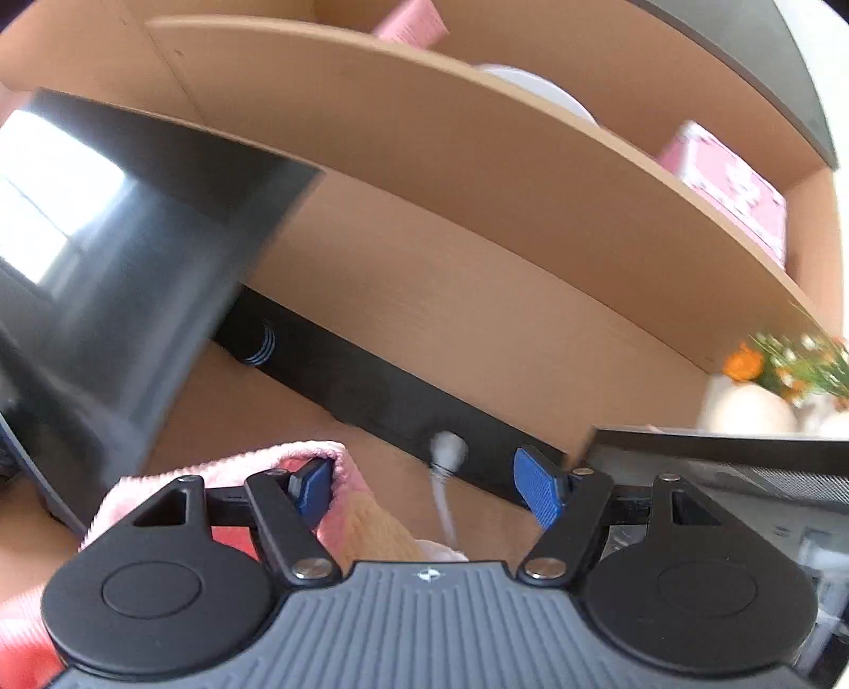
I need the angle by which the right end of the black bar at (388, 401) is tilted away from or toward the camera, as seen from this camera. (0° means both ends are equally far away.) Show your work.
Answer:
Ends: right (552, 485); left (228, 309)
Axis, left to right (right, down, forward): [0.88, 0.48, 0.00]
Result: Toward the camera by 1°.
